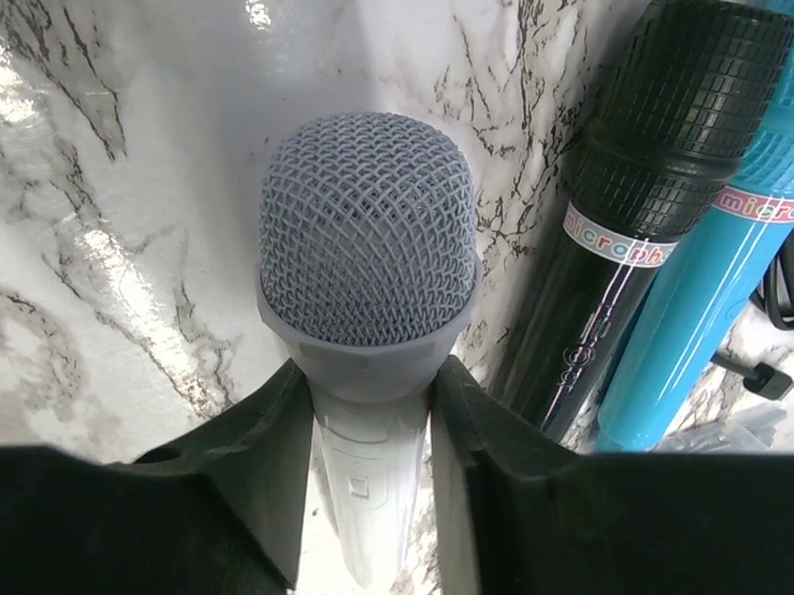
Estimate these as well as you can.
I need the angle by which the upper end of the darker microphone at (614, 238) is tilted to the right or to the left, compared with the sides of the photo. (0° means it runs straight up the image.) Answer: 28° right
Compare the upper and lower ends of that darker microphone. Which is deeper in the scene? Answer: lower
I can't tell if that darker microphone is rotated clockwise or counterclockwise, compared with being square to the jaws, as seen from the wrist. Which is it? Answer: CW
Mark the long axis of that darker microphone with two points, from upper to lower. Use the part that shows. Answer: (736, 3) and (519, 420)
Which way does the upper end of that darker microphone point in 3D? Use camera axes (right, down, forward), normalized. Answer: (0.17, -0.78, -0.60)
